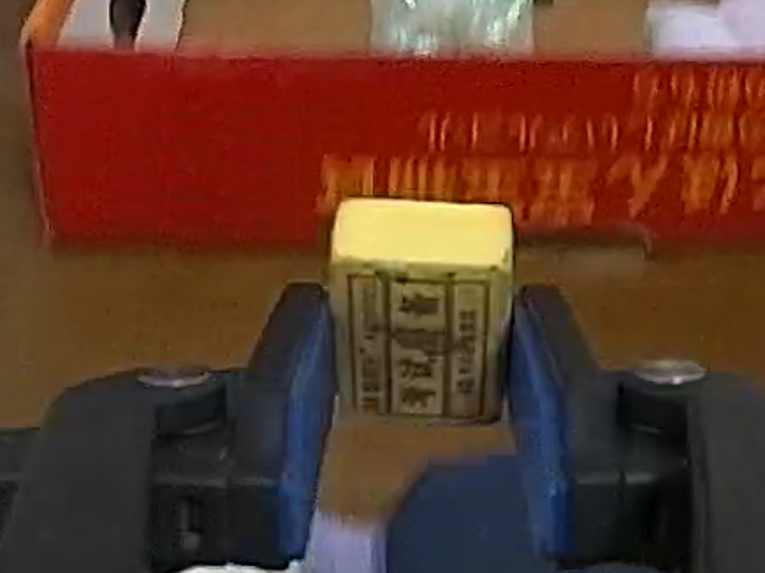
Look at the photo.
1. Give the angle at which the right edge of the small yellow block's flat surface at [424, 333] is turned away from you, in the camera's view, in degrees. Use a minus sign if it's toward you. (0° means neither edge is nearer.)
-5
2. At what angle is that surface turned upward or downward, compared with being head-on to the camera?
33 deg downward.
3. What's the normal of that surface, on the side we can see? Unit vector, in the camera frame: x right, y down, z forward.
[-0.10, 0.51, -0.85]
